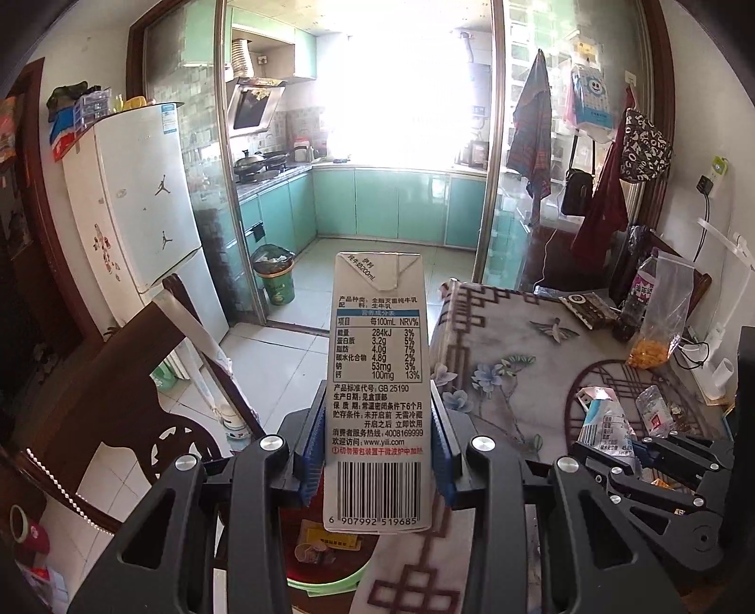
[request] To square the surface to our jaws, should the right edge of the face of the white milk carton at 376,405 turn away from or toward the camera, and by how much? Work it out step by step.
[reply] Normal (right, down, forward): x=0.04, y=-0.41, z=-0.91
Line between the fingertips: x=1.00, y=0.01, z=0.01
Result: turn it toward the camera by 1°
